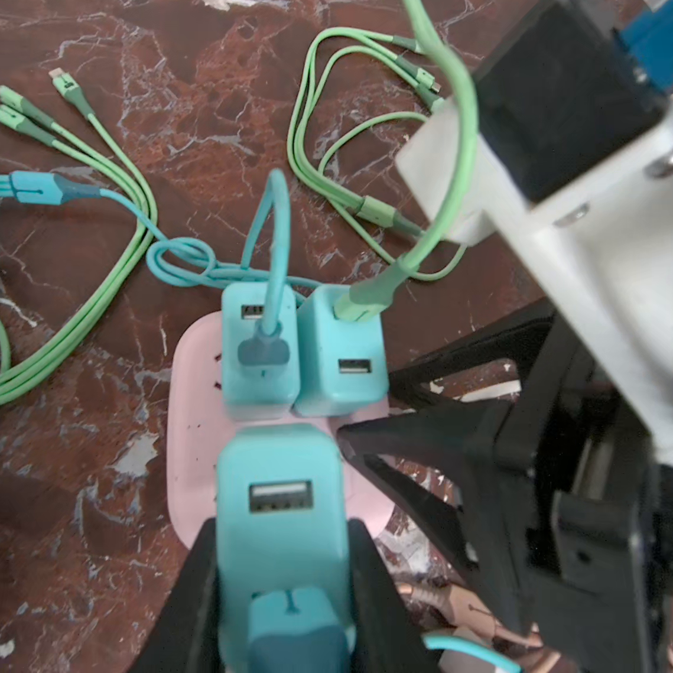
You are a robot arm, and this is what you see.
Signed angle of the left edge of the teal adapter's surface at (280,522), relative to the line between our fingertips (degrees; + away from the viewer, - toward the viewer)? -2
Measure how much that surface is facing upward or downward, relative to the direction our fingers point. 39° upward
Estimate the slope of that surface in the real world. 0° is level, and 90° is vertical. 11°
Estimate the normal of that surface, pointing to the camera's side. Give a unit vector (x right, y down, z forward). [0.16, -0.17, -0.97]
